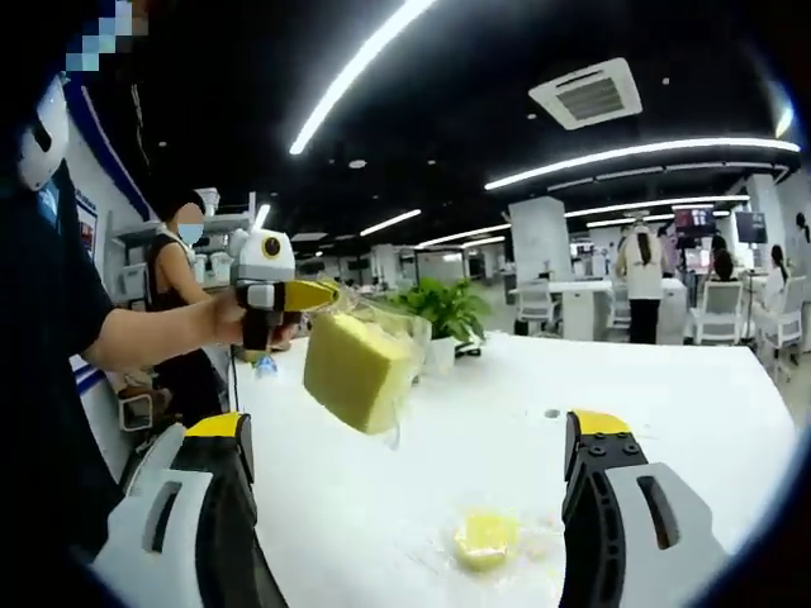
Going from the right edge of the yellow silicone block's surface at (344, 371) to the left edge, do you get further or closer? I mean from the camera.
Further
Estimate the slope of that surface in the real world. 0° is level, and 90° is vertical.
74 deg
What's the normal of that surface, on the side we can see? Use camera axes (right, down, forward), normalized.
(-0.51, -0.13, -0.85)
